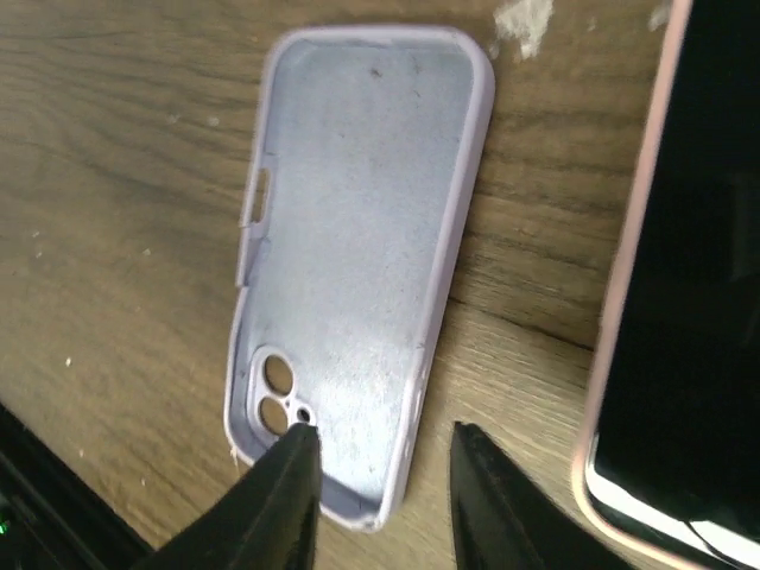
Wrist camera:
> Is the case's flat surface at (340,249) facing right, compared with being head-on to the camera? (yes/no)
No.
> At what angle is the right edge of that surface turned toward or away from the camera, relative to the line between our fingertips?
Toward by 32°.
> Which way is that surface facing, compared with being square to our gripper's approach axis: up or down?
Up.
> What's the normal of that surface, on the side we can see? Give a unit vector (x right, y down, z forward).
[-0.54, 0.09, -0.84]
